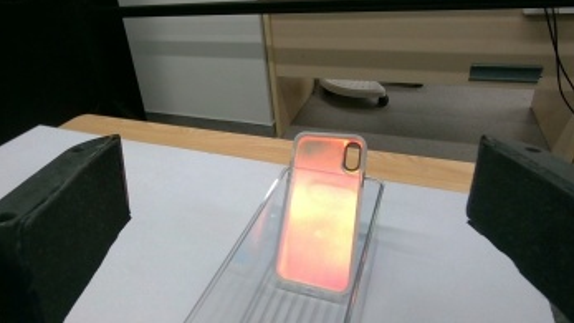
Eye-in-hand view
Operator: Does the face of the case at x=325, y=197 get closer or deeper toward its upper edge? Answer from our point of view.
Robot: deeper
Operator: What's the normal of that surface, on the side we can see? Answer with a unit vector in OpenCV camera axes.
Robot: (-0.23, -0.28, -0.93)
